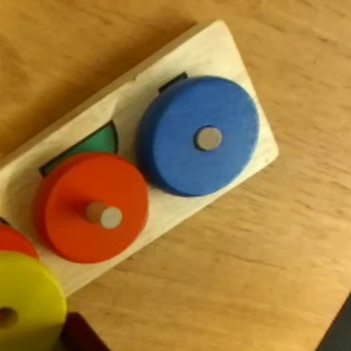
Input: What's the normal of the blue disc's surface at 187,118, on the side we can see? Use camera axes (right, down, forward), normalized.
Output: (0.48, 0.17, -0.86)
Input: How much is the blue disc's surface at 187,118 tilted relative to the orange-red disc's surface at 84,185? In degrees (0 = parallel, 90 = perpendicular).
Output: 4°
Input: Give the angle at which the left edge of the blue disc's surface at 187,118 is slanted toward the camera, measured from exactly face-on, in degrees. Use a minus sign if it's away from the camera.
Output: 30
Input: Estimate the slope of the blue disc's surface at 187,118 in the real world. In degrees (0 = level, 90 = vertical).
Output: 2°
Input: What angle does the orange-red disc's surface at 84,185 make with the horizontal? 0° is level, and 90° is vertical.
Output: 4°
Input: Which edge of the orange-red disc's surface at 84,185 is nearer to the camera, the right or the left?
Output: The left edge
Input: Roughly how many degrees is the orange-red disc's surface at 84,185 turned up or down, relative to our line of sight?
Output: Down by 7°
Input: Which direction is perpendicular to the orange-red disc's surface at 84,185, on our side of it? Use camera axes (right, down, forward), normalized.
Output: (0.47, 0.11, -0.87)
